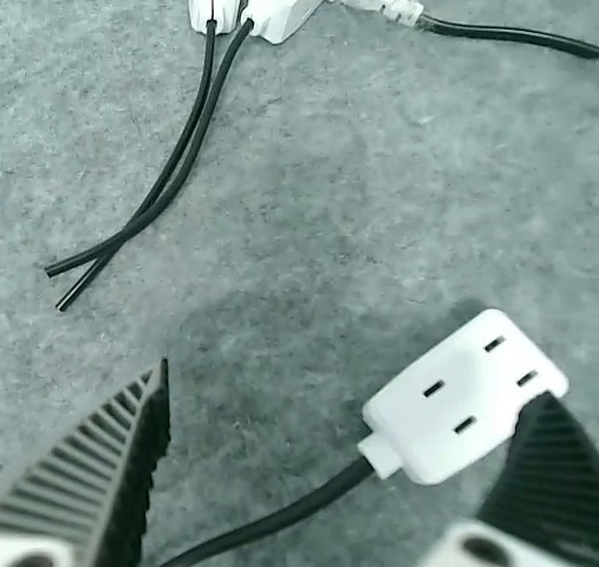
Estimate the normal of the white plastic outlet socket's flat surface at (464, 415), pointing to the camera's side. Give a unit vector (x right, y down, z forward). [-0.04, -0.34, -0.94]
